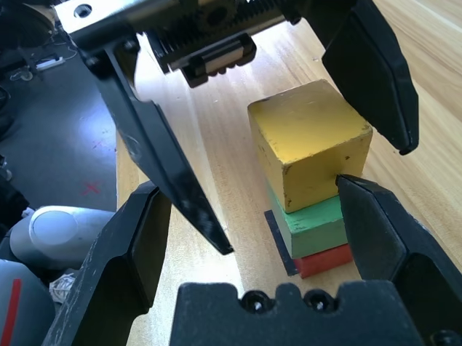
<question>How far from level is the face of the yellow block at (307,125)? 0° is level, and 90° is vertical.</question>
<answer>2°</answer>
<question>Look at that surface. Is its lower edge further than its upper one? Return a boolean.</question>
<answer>false</answer>
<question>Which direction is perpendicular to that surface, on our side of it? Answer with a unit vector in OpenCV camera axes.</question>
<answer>(-0.19, -0.57, -0.80)</answer>
